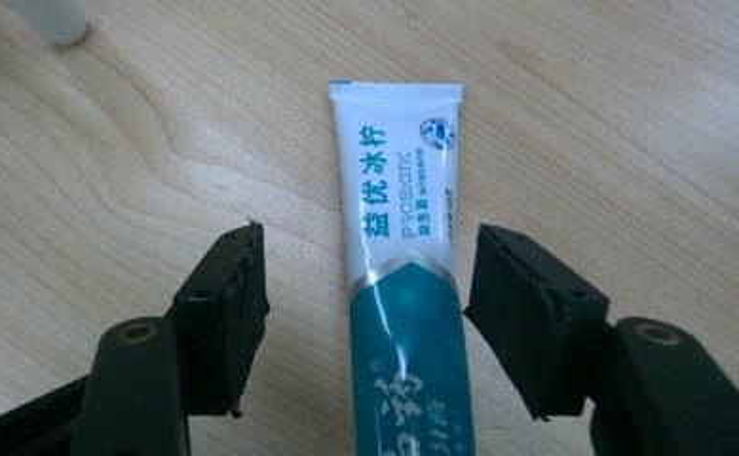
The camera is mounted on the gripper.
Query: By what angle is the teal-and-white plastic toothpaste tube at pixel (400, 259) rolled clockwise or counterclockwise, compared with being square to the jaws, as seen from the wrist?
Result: 0 deg
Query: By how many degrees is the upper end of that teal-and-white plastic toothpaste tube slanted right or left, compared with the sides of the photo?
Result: left by 3 deg
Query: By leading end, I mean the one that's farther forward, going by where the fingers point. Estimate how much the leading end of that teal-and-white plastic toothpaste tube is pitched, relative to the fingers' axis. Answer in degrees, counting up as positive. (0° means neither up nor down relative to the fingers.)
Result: 53
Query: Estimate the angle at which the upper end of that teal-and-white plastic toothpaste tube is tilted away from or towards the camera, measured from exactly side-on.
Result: away from the camera by 18 deg
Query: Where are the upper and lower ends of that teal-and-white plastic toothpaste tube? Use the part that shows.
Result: (390, 76) and (411, 455)
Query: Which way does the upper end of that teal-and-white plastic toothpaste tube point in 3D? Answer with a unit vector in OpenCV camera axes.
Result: x=-0.03, y=-0.94, z=0.33
